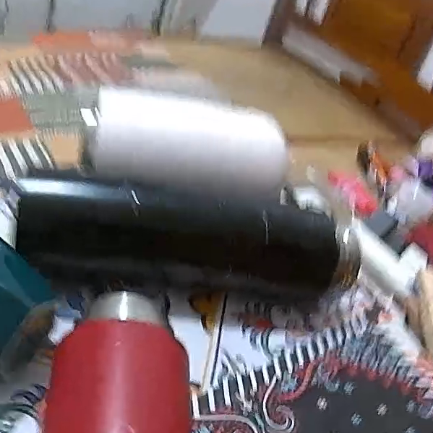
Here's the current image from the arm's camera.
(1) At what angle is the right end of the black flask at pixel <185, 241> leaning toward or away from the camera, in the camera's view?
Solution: 14° away from the camera
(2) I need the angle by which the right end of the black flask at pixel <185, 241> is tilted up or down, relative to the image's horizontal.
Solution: 6° down
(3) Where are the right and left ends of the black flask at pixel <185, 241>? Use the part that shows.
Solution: <356, 264> and <12, 228>
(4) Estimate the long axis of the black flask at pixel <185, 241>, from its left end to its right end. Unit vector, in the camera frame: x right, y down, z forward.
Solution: (0.96, 0.12, 0.26)
